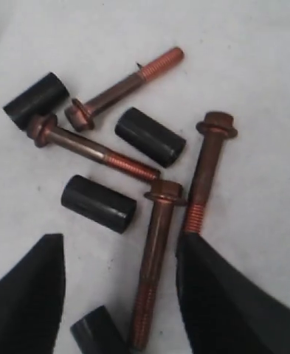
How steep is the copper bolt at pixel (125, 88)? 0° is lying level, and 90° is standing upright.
4°

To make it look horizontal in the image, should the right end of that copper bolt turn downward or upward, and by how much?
turn it 32° down

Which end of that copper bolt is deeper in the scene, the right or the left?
right

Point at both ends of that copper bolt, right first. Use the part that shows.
(182, 51) and (70, 122)

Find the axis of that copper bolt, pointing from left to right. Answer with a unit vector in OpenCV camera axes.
(0.81, -0.55, 0.18)

